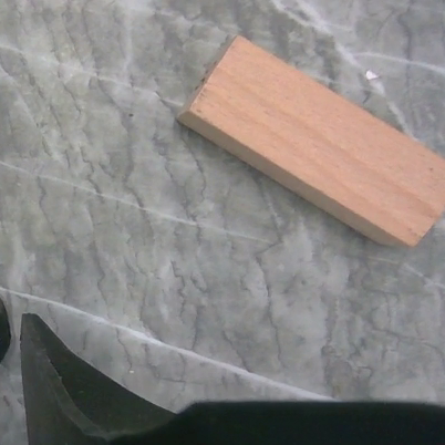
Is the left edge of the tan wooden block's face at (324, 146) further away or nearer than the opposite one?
nearer
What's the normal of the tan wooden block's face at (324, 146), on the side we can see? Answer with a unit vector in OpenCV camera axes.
[0.34, 0.06, -0.94]
